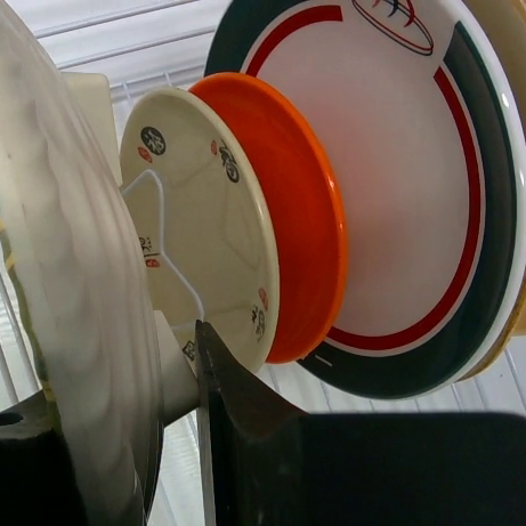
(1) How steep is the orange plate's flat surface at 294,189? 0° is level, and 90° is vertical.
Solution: 68 degrees.
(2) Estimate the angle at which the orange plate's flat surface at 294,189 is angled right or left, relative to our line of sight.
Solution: 41 degrees left.
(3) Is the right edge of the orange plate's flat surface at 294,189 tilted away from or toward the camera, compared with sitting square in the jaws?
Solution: Toward the camera.
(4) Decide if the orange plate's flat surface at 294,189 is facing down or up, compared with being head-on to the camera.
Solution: Down.
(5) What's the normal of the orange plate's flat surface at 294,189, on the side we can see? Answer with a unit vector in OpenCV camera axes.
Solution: (-0.70, 0.22, -0.68)
